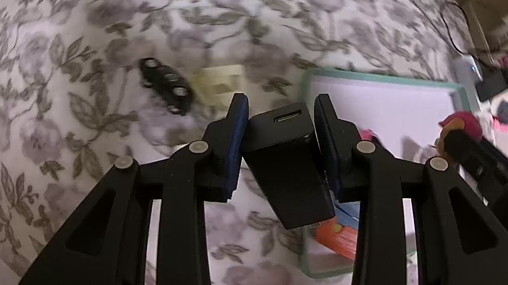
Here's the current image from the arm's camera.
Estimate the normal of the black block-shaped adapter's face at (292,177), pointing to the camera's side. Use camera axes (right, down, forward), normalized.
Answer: (-0.07, 0.56, -0.83)
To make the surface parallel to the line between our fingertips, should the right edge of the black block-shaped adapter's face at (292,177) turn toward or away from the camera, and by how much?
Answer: turn it toward the camera by 1°
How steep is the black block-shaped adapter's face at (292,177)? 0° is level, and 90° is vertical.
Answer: 45°
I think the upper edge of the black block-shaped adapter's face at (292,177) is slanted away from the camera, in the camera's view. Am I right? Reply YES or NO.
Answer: NO
